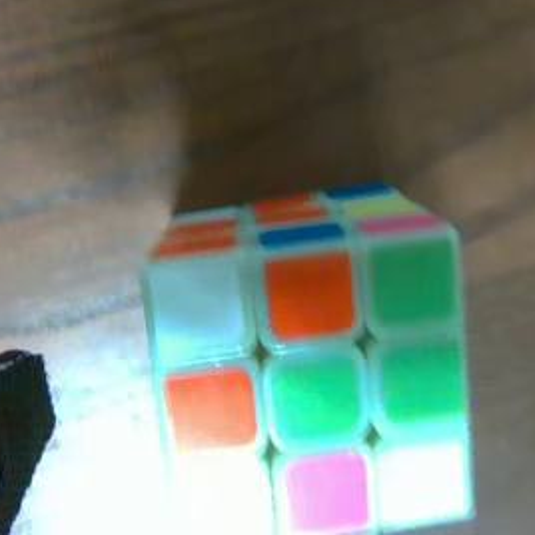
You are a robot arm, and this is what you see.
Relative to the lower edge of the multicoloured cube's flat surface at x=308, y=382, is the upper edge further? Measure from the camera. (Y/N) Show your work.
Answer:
Normal (right, down, forward): [0.01, 0.24, -0.97]
Result: N
